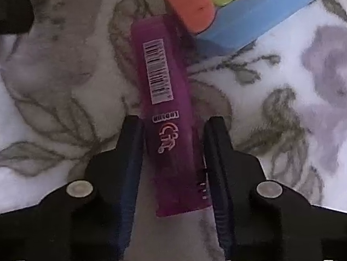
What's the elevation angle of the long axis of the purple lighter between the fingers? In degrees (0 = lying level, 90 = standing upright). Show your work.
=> Ends: lower x=186, y=213; upper x=150, y=17
Axis, upper to lower (right, down, forward): (0.18, 0.97, -0.17)
Up: (-0.14, -0.15, -0.98)
Result: 0 degrees
